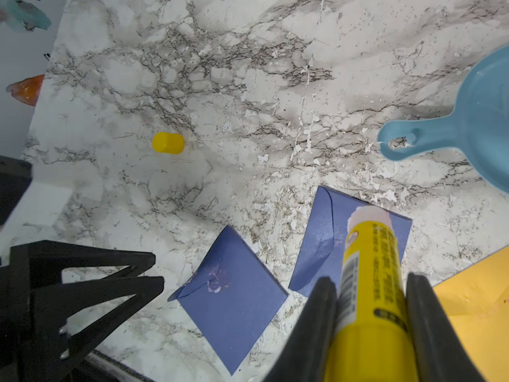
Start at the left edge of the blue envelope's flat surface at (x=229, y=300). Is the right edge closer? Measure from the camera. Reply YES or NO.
YES
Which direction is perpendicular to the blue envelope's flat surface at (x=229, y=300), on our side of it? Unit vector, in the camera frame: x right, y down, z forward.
x=-0.61, y=-0.02, z=-0.79
